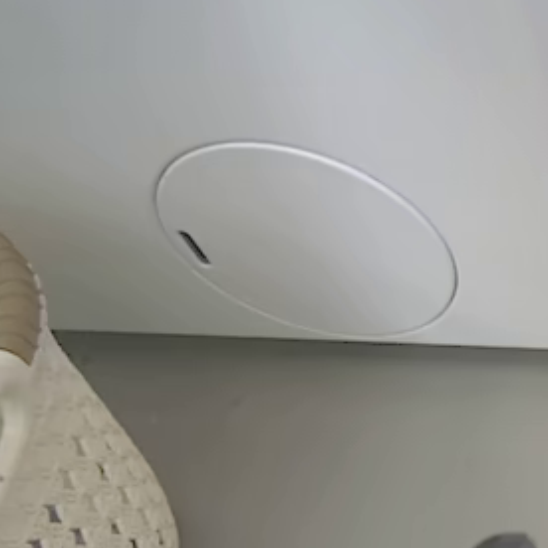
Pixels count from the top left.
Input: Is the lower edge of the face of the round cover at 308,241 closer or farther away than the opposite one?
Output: farther away
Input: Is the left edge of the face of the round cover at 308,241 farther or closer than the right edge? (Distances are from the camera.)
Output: farther
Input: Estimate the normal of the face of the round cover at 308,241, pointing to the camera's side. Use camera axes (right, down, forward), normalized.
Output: [-0.29, 0.79, -0.54]
